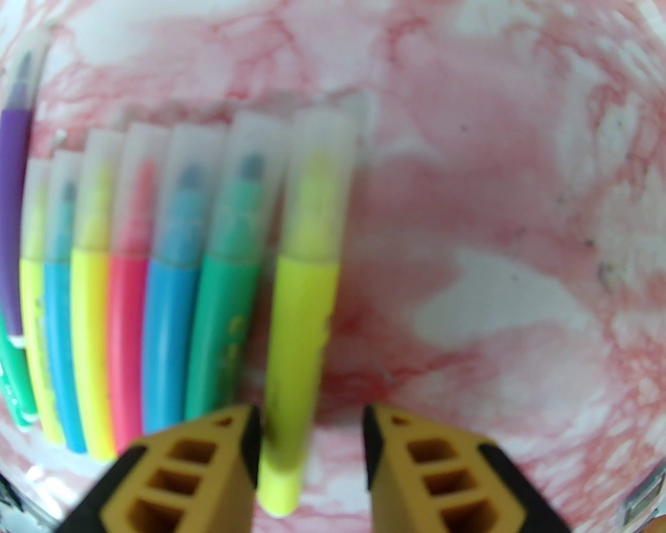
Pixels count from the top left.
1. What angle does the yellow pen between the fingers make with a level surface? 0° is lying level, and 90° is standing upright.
6 degrees.
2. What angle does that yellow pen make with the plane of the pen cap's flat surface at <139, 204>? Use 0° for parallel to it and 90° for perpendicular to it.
8 degrees.
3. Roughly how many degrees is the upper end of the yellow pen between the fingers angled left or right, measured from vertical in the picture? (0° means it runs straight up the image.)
Right by 8 degrees.
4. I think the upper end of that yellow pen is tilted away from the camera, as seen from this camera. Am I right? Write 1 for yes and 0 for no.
0
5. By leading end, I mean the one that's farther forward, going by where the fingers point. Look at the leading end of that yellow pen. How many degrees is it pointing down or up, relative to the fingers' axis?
Up by 67 degrees.
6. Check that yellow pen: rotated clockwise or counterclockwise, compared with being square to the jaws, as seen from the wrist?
Clockwise.
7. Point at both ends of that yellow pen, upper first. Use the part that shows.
<330, 108> and <273, 516>
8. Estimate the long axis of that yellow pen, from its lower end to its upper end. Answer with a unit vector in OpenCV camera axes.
x=0.14, y=-0.98, z=-0.11
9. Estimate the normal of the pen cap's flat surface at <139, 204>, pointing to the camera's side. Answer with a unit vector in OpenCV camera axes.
x=0.02, y=-0.03, z=-1.00
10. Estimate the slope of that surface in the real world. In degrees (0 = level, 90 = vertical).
15 degrees.
